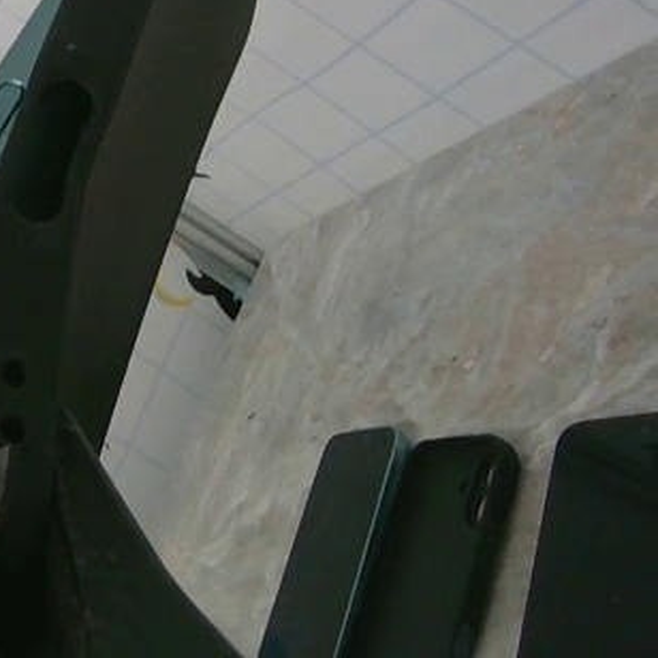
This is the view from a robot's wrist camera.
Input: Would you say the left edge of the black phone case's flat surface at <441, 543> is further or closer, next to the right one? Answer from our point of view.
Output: further
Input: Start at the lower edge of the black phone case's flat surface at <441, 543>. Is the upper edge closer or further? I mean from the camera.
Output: further
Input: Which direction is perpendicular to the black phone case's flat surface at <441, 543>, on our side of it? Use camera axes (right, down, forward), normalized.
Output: x=-0.78, y=-0.48, z=-0.40
